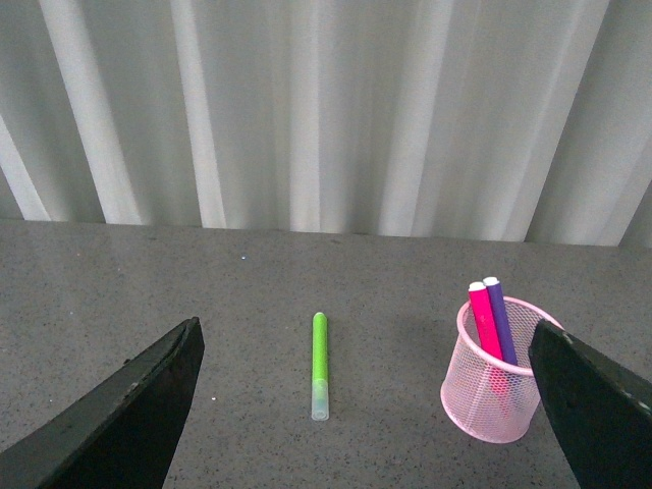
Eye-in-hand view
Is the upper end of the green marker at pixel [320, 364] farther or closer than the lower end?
Farther.

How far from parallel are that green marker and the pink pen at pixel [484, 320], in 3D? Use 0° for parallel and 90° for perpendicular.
62 deg.

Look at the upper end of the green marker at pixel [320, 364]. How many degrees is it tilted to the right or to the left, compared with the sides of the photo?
0 deg.

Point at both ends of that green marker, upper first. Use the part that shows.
[319, 312] and [320, 420]

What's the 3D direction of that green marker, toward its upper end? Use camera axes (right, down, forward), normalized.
x=-0.01, y=-0.55, z=0.84

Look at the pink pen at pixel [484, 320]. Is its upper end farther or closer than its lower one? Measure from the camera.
Closer.

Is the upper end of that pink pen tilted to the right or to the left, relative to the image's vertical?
Left.

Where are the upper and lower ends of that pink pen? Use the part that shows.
[475, 282] and [494, 361]

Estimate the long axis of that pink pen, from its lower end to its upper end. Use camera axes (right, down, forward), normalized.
x=-0.27, y=-0.96, z=-0.07

